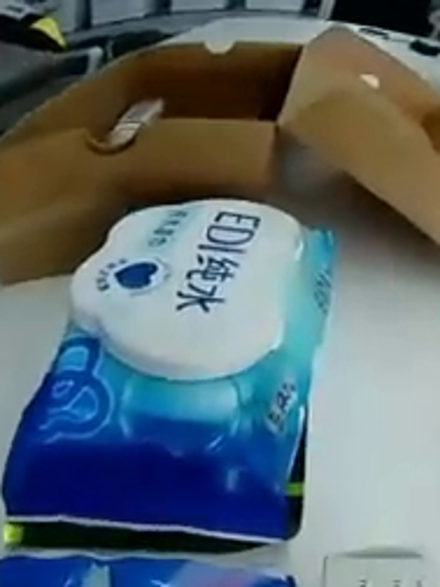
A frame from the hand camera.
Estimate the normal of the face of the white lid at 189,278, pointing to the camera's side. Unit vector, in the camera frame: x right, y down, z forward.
x=0.09, y=-0.81, z=-0.59

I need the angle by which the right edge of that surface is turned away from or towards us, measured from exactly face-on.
Away by 4 deg.

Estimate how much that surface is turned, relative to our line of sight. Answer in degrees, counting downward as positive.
-56

